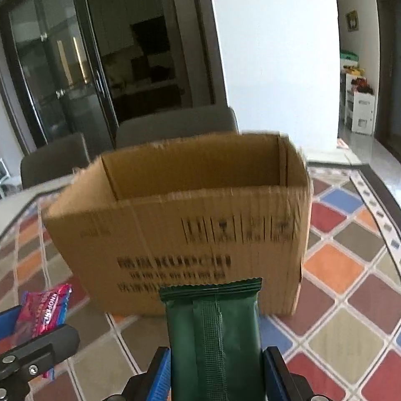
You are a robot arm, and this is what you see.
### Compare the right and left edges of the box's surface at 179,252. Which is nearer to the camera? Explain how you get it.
Normal (right, down, forward): x=-0.14, y=0.53, z=-0.84
Result: right

